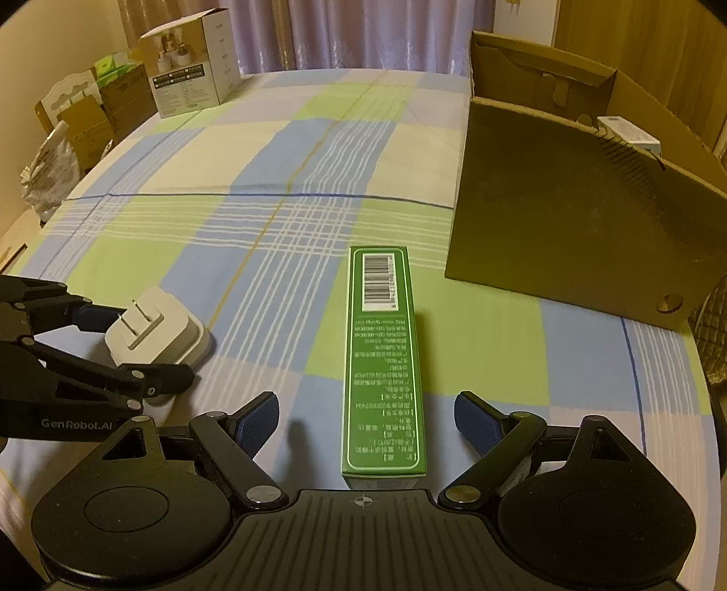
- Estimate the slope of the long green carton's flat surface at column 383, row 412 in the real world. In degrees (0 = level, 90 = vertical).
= 4 degrees
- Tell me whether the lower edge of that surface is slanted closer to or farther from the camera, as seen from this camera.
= closer to the camera
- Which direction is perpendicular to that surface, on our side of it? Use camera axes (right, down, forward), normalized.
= x=-0.04, y=-0.66, z=-0.75
